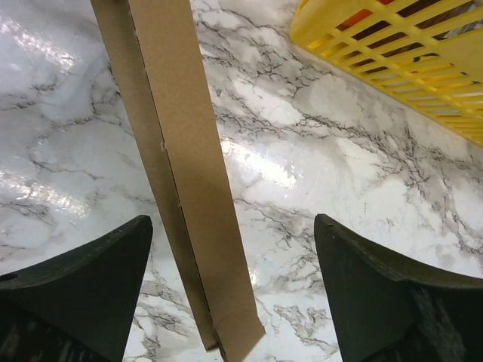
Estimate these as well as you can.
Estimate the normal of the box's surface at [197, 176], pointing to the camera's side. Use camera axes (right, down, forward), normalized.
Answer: (0.59, 0.05, -0.81)
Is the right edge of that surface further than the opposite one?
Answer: Yes
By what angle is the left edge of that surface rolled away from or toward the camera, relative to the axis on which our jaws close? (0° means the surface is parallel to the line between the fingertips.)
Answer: Toward the camera by 37°
